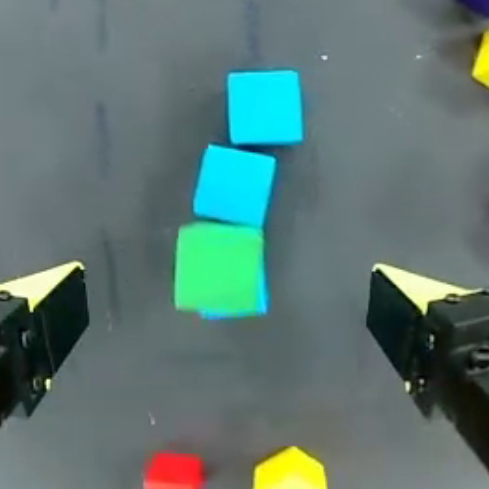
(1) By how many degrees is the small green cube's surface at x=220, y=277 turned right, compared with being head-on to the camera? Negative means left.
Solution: -6
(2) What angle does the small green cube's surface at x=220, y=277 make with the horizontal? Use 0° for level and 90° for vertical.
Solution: 3°
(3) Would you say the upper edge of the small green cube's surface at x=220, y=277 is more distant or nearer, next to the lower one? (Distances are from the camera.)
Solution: nearer
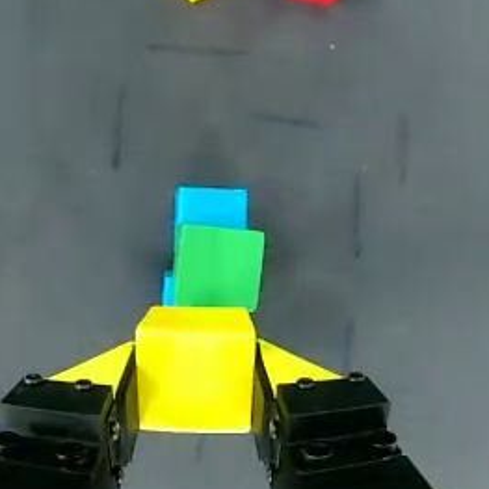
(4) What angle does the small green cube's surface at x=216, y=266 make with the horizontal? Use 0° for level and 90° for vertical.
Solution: 2°
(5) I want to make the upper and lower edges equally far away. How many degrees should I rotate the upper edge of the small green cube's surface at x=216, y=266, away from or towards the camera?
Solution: turn it 8° away from the camera
